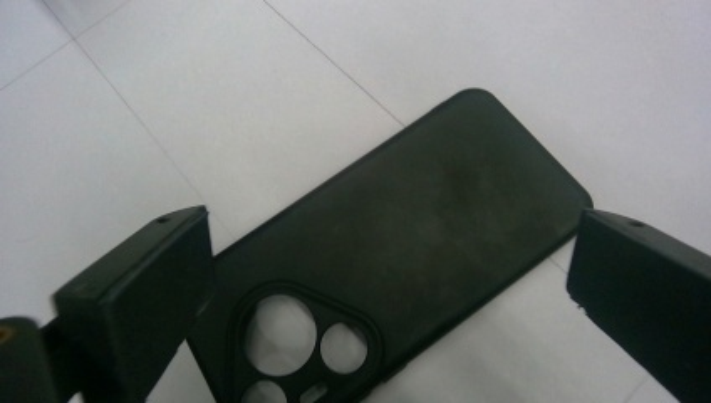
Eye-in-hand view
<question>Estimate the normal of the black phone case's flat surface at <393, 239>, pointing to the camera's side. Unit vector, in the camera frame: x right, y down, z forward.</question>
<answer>[-0.07, -0.29, -0.96]</answer>
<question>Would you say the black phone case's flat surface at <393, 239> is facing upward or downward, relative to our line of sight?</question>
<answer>Up.</answer>
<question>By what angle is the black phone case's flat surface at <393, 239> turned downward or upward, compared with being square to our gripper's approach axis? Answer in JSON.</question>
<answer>{"direction": "up", "degrees": 35}</answer>
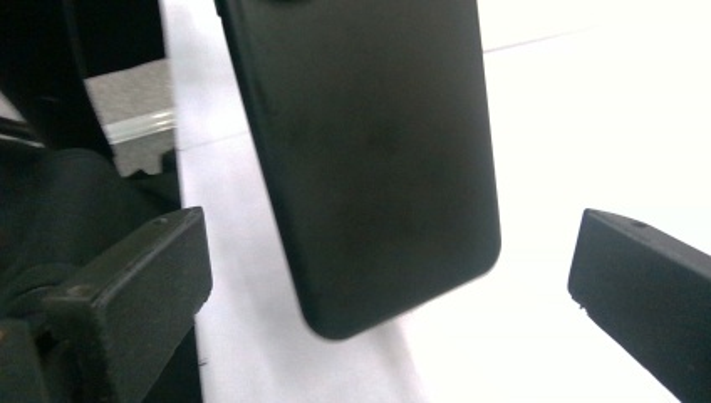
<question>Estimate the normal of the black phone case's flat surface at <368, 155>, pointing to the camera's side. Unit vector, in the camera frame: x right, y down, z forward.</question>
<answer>[0.31, 0.18, -0.93]</answer>
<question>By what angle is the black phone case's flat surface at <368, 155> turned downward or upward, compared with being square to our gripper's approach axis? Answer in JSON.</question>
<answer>{"direction": "up", "degrees": 7}</answer>
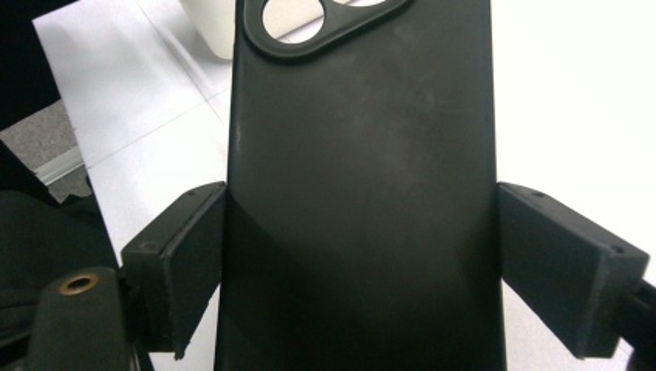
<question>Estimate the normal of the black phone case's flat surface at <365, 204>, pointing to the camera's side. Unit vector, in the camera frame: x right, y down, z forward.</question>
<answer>[-0.01, -0.10, -1.00]</answer>
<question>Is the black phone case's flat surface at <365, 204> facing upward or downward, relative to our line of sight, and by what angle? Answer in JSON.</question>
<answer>{"direction": "up", "degrees": 2}</answer>
